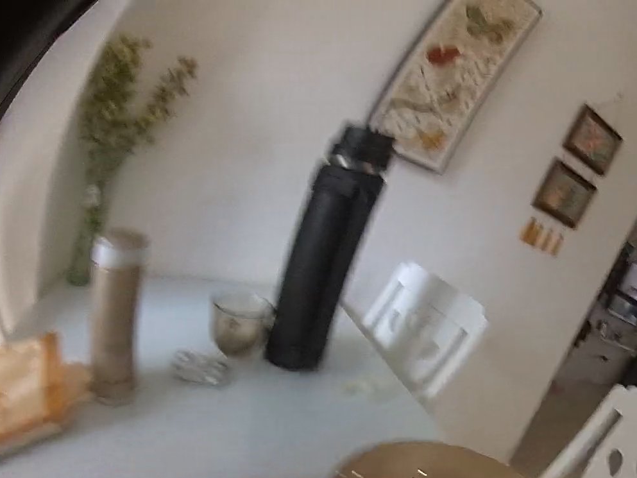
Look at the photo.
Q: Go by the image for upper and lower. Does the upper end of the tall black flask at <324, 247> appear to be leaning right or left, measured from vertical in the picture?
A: Right
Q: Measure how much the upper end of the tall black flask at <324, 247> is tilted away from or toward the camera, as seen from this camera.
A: Toward by 8°
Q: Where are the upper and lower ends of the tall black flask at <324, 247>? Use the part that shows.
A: <371, 129> and <292, 370>
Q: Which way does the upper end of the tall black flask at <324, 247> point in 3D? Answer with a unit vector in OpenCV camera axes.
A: x=0.27, y=-0.96, z=-0.11
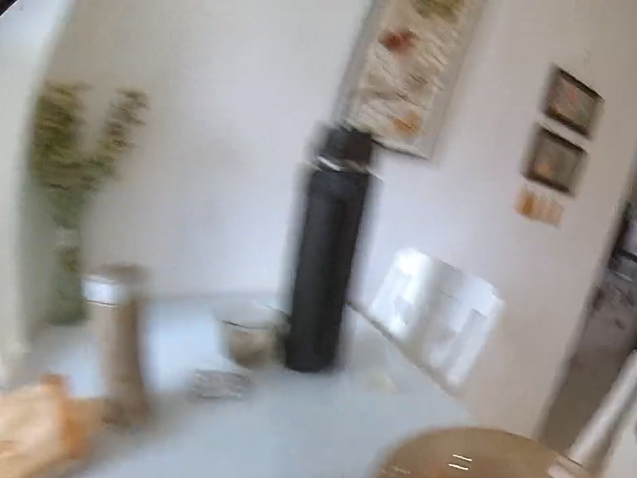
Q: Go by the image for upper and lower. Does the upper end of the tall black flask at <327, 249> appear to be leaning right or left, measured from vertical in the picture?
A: Right
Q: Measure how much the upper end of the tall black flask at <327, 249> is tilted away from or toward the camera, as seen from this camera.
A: Toward by 8°
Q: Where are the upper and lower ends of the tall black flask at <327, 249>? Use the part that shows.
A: <353, 128> and <311, 372>
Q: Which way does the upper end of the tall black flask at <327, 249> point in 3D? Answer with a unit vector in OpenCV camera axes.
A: x=0.13, y=-0.98, z=-0.11
